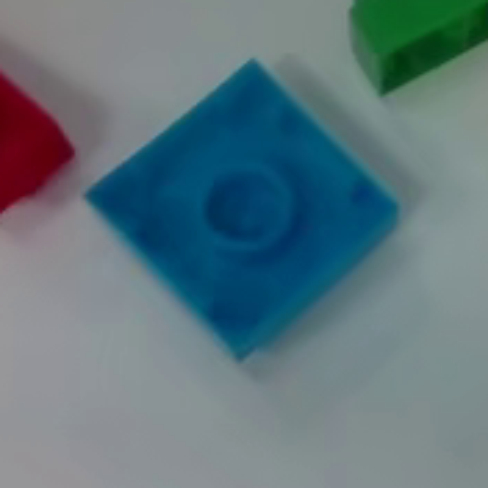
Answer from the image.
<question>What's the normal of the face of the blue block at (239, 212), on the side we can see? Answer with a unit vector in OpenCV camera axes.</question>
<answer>(-0.07, -0.27, -0.96)</answer>
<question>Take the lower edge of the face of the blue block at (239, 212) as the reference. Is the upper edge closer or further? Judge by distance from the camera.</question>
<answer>further</answer>
